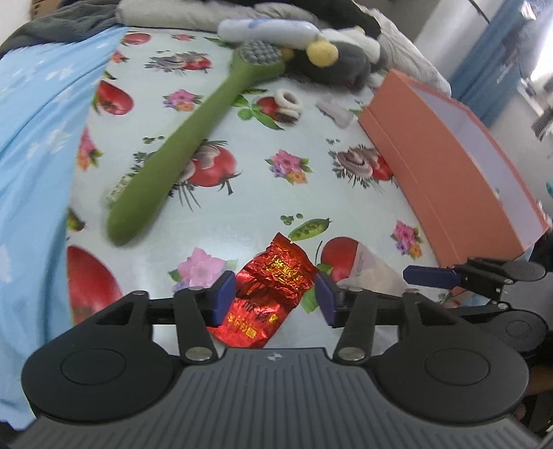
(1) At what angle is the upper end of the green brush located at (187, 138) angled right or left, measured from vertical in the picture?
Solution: 38 degrees right
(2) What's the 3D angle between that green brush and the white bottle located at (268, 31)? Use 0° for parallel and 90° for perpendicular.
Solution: 76 degrees
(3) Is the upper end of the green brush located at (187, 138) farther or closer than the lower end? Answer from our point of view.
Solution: farther
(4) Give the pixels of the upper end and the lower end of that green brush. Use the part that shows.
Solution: (272, 43) and (117, 245)
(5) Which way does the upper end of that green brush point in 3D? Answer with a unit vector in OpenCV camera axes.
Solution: [0.22, -0.79, 0.57]
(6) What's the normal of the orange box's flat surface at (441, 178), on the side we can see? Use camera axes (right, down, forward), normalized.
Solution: [-0.92, 0.05, -0.39]
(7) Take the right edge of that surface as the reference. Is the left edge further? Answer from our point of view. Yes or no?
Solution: yes
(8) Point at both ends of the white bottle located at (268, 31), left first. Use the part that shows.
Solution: (217, 31) and (319, 37)
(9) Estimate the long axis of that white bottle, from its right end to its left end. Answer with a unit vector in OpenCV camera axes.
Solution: [-0.89, -0.36, 0.28]
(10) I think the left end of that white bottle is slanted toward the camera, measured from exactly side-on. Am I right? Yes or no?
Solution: no
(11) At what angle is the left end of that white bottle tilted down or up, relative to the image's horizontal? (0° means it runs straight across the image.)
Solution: 3 degrees up
